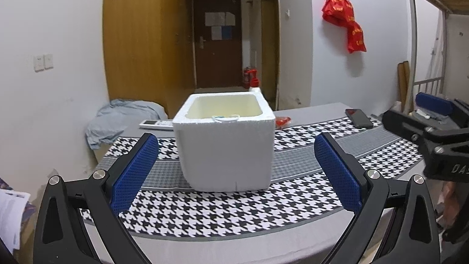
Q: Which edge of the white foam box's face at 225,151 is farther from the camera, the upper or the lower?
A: The lower edge
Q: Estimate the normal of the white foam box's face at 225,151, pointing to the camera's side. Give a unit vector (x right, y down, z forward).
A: x=0.03, y=0.46, z=-0.89
